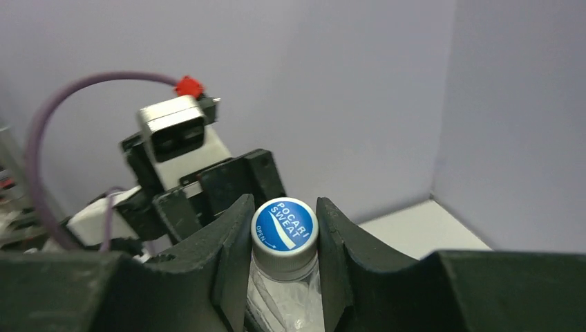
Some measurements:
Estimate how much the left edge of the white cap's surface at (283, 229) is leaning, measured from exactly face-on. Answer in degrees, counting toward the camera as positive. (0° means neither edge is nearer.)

-3

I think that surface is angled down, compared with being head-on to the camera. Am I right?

Nope

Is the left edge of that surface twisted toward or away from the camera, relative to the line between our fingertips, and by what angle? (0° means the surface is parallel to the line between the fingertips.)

Away by 2°

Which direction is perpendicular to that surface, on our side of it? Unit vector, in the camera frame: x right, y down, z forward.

(-0.03, -0.58, -0.82)

